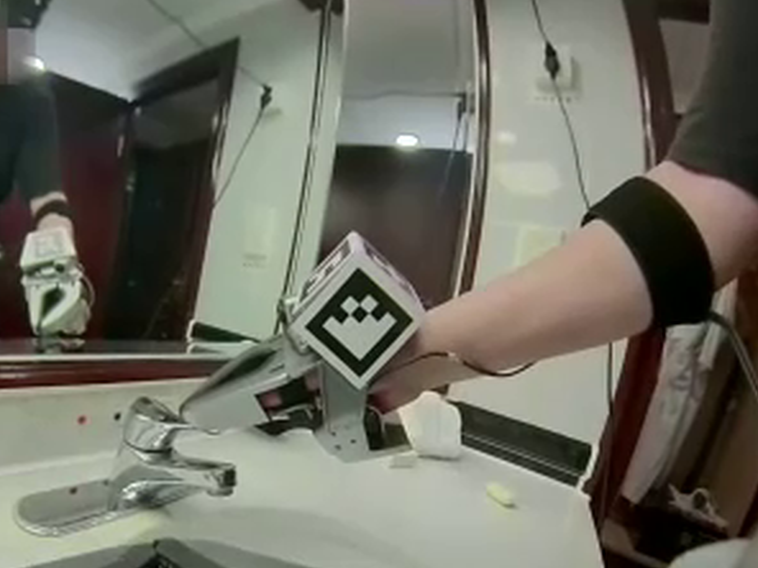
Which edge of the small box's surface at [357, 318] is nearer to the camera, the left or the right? Left
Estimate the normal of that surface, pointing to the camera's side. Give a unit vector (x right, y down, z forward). [0.33, 0.05, -0.94]
